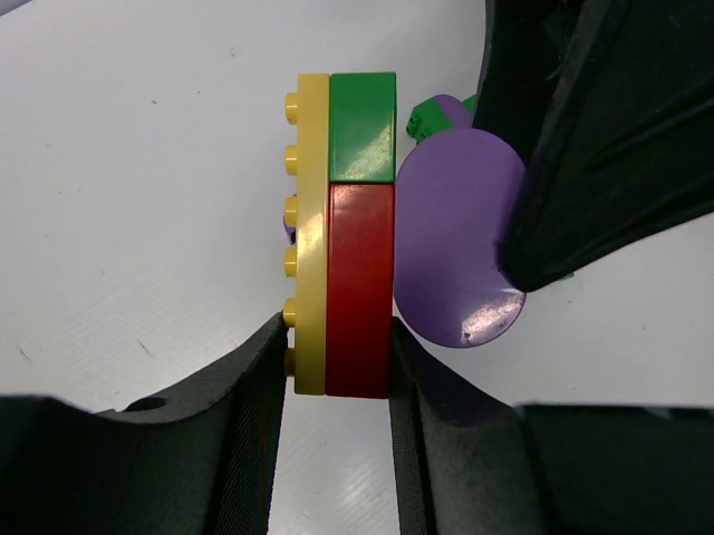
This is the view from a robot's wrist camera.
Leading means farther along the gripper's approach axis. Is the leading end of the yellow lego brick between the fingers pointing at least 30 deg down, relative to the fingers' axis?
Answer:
No.
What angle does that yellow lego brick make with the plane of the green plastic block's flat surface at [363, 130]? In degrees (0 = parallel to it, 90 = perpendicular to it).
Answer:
1 deg.
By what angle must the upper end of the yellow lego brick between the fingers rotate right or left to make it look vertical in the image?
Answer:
Turn it 1 deg left.
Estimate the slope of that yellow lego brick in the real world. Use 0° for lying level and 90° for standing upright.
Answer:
15 deg.
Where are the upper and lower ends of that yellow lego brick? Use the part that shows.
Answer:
[312, 74] and [307, 394]
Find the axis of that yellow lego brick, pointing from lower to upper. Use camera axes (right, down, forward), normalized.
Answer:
[0.02, -1.00, -0.04]
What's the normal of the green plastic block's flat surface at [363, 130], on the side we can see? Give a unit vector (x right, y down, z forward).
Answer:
[-0.10, 0.03, -0.99]
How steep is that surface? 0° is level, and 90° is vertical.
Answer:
17 deg.
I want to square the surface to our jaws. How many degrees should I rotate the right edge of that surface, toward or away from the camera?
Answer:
Turn it 5 deg away from the camera.
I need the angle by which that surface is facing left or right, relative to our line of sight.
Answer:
5 deg left.
